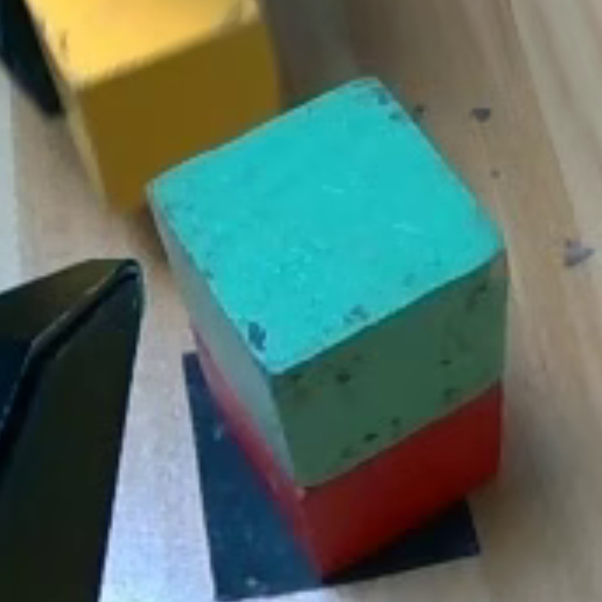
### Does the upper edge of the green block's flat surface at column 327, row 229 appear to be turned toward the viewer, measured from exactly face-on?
No.

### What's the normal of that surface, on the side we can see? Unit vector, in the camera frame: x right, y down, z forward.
[-0.12, -0.57, -0.81]

